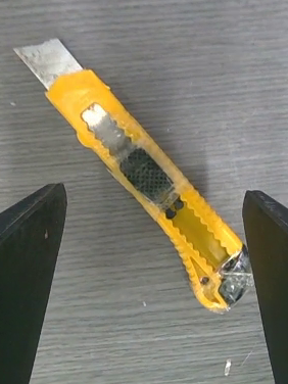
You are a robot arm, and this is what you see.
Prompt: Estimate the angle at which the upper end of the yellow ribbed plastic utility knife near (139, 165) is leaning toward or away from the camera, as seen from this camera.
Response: 4° toward

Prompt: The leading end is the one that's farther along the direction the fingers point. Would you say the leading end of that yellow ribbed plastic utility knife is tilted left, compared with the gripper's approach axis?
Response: yes

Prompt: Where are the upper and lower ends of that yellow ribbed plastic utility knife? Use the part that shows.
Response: (29, 38) and (248, 291)

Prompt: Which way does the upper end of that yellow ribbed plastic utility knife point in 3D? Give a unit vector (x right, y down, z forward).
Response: (-0.65, -0.75, -0.12)

